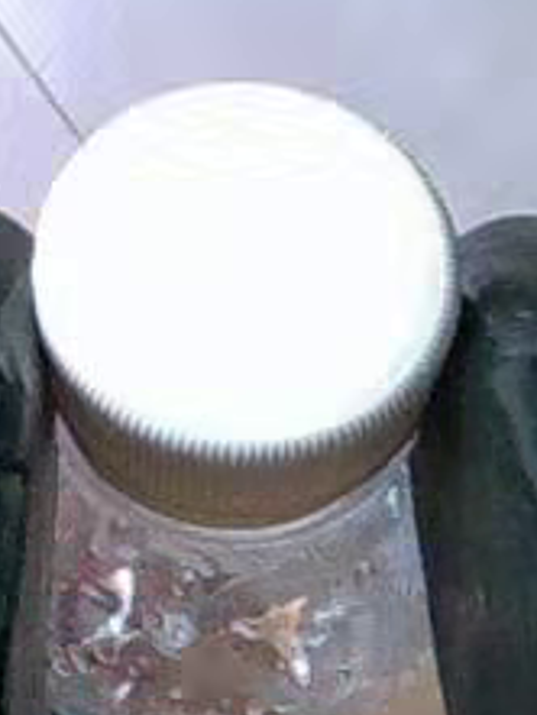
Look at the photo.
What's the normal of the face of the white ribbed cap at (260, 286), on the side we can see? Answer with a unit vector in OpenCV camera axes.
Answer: (0.01, -0.40, -0.91)
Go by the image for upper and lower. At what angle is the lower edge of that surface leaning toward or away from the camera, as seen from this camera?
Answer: 27 degrees toward
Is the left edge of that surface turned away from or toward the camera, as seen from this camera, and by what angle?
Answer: 0 degrees
